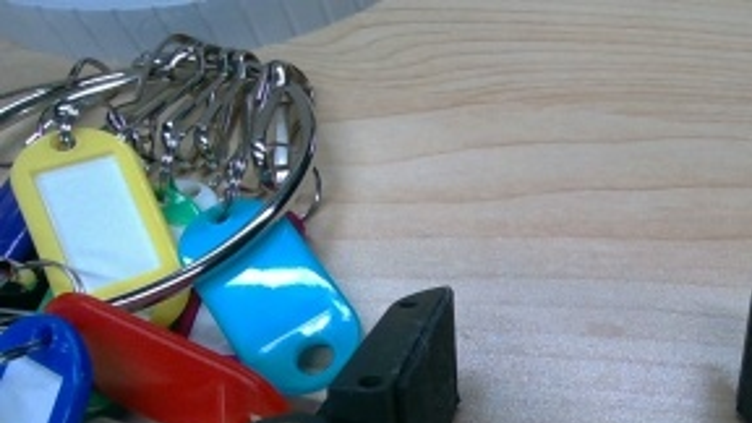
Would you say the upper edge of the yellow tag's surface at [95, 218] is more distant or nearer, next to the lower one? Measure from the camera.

More distant.

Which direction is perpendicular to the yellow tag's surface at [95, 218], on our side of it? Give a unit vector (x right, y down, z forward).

[-0.04, -0.48, -0.88]

